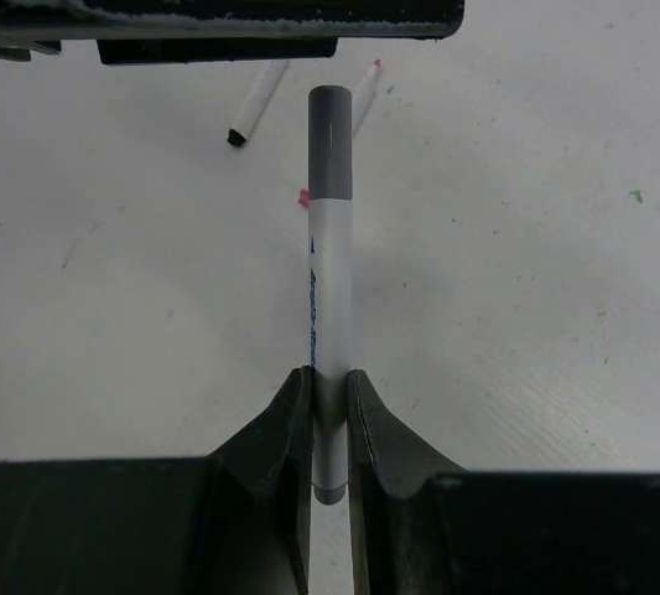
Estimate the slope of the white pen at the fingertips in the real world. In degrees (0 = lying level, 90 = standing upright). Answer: 21 deg
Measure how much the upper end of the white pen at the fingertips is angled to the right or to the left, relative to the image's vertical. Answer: 0 deg
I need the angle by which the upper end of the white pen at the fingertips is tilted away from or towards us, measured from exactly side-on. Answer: Towards us by 5 deg
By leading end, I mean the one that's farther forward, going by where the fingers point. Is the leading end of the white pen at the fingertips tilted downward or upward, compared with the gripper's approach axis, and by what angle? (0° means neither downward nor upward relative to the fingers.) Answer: Upward by 45 deg
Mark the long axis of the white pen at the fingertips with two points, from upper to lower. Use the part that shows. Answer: (330, 86) and (330, 503)
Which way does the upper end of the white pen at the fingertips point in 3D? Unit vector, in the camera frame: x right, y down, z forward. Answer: (0.00, -1.00, -0.07)
